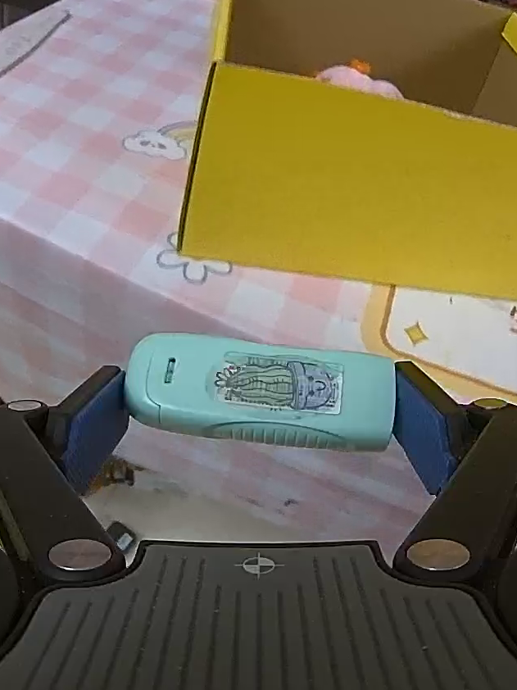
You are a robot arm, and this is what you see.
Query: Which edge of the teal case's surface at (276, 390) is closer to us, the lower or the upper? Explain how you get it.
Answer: Normal (right, down, forward): x=-0.05, y=-0.52, z=-0.85
Result: The lower edge.
